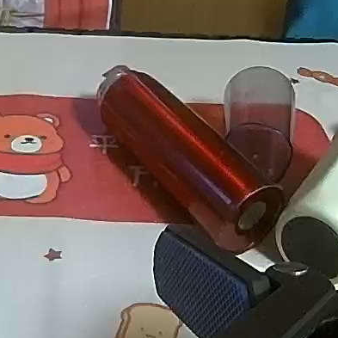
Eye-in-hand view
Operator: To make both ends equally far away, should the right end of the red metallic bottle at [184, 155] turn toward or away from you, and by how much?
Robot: turn it away from me by 39°
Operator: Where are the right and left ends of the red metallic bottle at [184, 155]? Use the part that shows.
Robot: [264, 234] and [102, 78]
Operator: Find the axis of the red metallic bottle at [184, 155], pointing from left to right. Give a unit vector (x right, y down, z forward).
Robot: [0.56, 0.56, -0.61]
